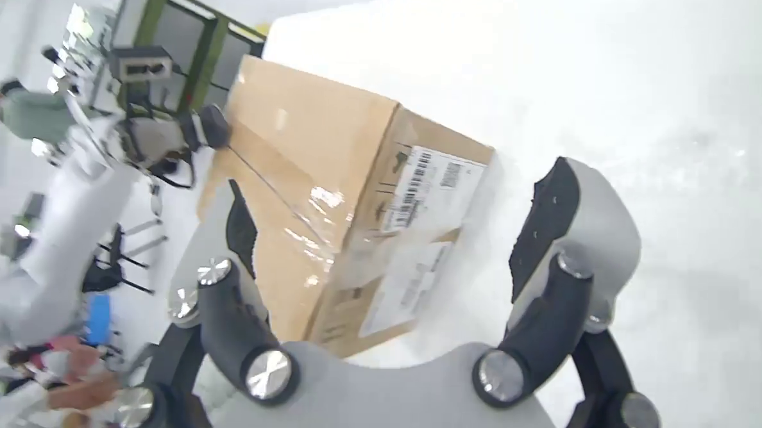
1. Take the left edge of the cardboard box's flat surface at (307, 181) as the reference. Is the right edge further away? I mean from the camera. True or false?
False
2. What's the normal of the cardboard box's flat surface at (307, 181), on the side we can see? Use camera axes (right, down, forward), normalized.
x=-0.68, y=-0.04, z=-0.73
